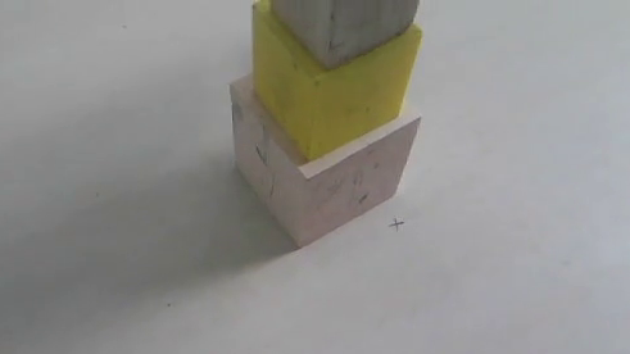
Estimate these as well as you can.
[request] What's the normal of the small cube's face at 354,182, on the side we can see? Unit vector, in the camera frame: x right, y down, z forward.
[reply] [0.56, 0.69, -0.45]
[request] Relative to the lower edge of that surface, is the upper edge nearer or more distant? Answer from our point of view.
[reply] nearer
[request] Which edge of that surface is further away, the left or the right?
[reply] the right edge
